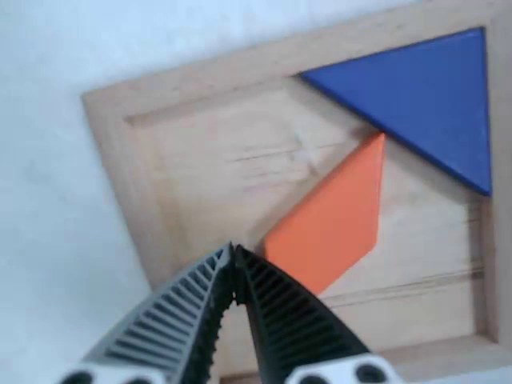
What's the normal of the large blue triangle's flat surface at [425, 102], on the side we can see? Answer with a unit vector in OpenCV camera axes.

x=-0.01, y=0.27, z=-0.96

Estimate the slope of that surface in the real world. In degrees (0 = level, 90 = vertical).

2 degrees

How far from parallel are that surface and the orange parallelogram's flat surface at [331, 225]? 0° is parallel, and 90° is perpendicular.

3 degrees

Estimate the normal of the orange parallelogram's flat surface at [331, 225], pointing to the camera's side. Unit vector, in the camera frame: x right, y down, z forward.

x=0.03, y=0.30, z=-0.95

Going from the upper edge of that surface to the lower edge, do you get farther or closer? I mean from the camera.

Farther

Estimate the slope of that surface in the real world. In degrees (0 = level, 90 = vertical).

5 degrees

